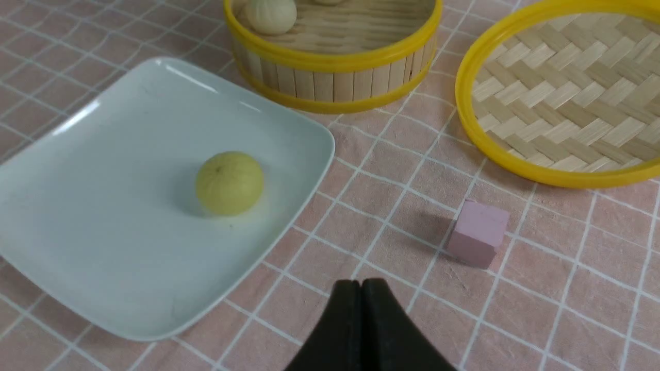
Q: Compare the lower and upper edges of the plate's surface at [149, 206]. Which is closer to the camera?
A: The lower edge
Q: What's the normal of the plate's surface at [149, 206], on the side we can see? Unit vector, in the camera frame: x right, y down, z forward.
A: [-0.02, -0.61, -0.79]
